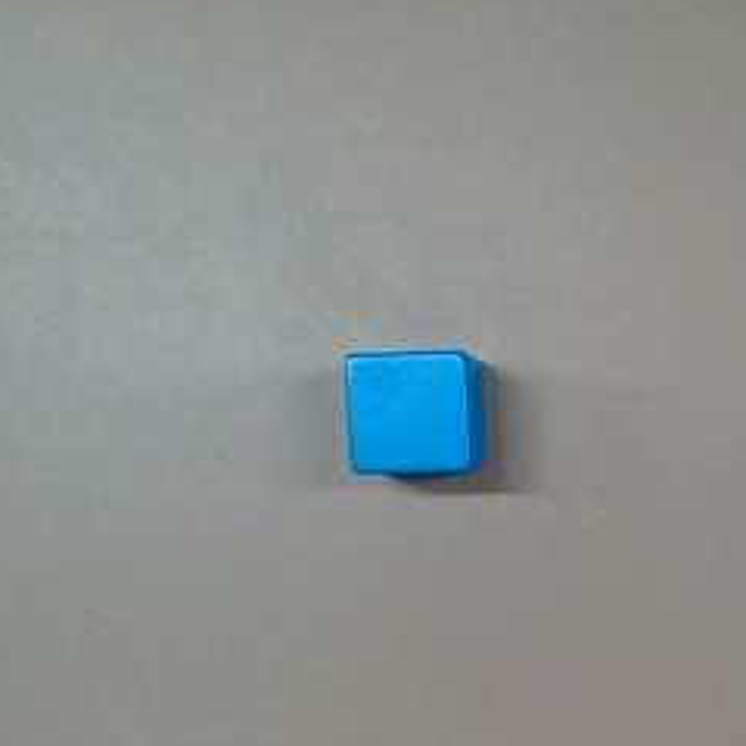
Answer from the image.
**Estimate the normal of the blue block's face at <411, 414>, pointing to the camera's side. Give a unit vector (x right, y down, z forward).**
x=-0.21, y=-0.04, z=-0.98

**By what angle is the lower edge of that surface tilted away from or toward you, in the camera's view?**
Toward by 1°

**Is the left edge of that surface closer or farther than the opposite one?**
Farther

